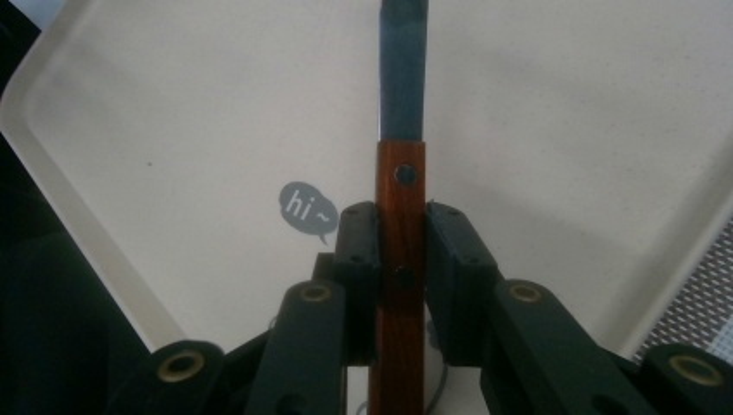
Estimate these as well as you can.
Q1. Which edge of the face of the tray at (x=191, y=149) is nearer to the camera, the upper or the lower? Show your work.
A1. Normal (right, down, forward): (-0.37, -0.25, -0.89)
Result: lower

